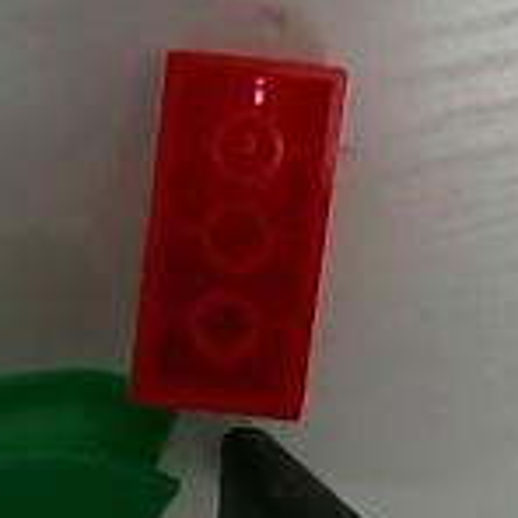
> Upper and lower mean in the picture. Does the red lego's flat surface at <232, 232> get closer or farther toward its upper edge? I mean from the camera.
Closer
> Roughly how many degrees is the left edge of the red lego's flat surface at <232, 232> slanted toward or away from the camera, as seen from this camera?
0°
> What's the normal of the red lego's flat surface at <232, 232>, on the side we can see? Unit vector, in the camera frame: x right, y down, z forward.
(0.02, 0.16, -0.99)
